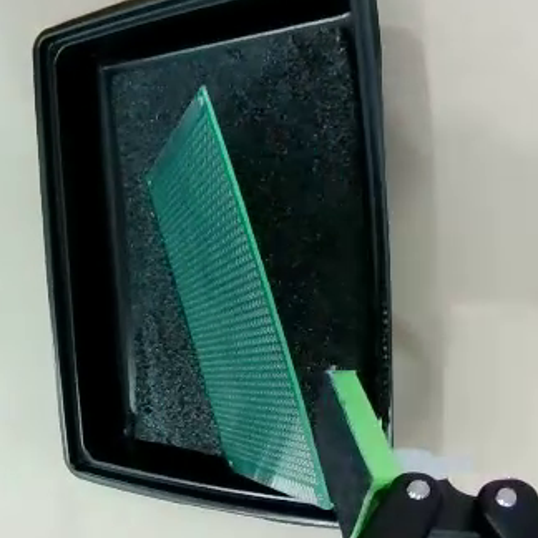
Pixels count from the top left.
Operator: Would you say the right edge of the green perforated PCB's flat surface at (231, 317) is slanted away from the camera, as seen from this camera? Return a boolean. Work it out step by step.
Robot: Normal (right, down, forward): x=-0.83, y=0.23, z=-0.52
Result: False
